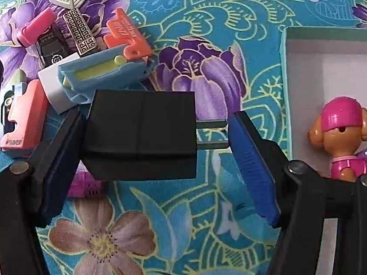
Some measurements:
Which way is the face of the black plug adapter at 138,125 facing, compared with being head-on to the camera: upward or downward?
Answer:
upward
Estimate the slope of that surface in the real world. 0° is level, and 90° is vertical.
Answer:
5 degrees
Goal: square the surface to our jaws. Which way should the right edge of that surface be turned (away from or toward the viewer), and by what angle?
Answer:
turn it 4 degrees away from the viewer
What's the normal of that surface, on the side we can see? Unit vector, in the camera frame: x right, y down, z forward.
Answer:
[0.02, -0.38, -0.93]
